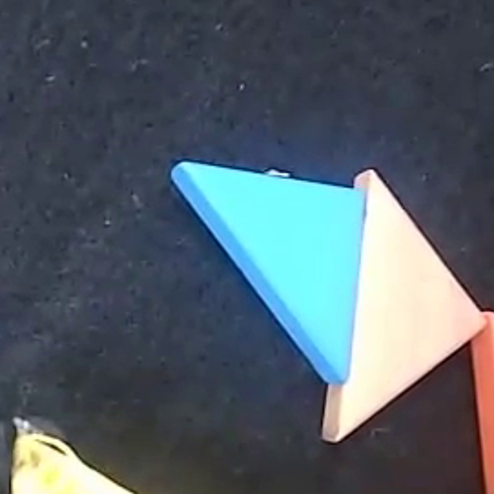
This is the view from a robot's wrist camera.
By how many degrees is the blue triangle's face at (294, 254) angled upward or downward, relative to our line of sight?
9 deg up.

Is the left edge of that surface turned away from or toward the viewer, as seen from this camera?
Toward.

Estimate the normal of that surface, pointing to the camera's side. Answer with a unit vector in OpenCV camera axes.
x=0.23, y=-0.16, z=-0.96

